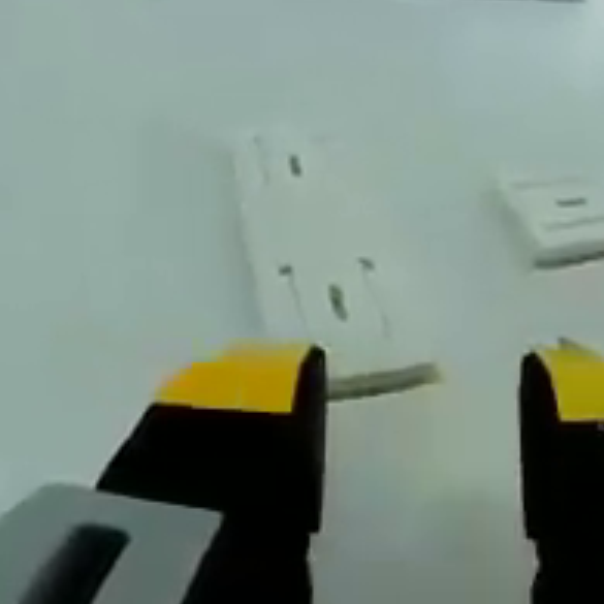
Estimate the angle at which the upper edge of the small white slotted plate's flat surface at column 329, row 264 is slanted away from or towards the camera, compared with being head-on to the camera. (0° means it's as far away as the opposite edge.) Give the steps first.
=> Normal (right, down, forward): [0.08, -0.67, -0.74]
Result: Away by 46°
